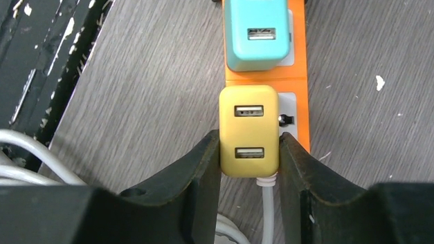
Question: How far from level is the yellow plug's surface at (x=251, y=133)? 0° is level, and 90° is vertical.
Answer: 2 degrees

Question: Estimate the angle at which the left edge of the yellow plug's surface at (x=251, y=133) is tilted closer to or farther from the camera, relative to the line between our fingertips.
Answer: 3 degrees closer to the camera

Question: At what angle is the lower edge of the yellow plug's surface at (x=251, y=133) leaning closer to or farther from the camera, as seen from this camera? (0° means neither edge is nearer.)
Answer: 9 degrees farther from the camera

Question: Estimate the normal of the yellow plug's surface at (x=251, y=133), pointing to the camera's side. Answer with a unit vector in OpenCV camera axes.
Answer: (-0.07, 0.12, -0.99)

